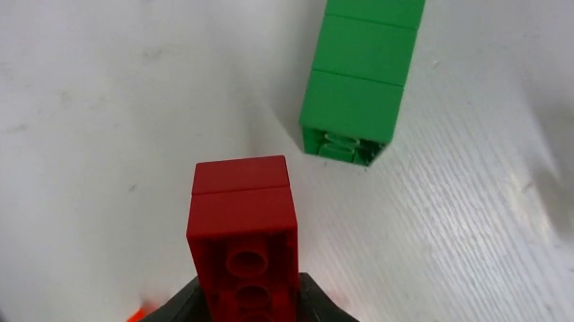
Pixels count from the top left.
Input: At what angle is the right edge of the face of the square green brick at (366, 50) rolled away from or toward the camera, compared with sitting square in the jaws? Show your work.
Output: Normal (right, down, forward): (-0.10, -0.20, -0.98)
Line between the fingertips: (1.00, -0.01, 0.04)
Result: 8° toward
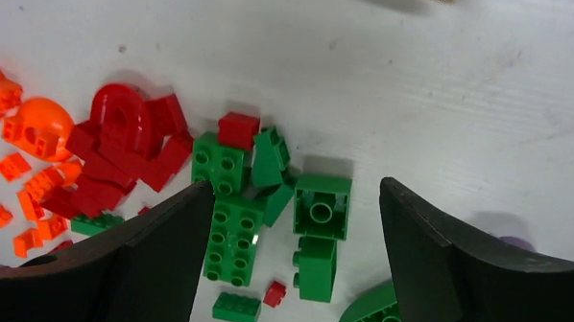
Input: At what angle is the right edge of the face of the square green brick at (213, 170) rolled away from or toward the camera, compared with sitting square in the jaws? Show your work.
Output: Normal (right, down, forward): (-0.23, 0.35, -0.91)
Line between the fingertips: (1.00, -0.01, -0.07)
Result: 10° toward
